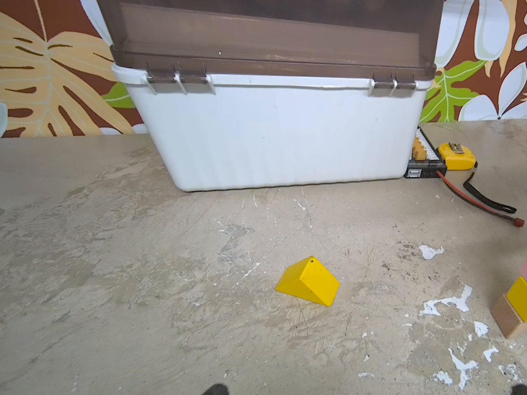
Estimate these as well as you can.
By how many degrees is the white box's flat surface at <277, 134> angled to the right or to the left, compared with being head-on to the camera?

right by 2 degrees

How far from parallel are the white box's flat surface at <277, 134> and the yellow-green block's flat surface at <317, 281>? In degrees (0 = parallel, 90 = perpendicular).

71 degrees

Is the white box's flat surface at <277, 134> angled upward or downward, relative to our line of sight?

down

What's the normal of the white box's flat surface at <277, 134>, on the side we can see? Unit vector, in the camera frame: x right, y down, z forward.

x=0.00, y=0.66, z=-0.75

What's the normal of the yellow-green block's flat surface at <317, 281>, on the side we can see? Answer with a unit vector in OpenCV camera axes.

x=0.50, y=-0.40, z=-0.77

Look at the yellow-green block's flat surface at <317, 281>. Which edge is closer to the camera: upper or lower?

lower

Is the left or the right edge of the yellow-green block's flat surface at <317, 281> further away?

right

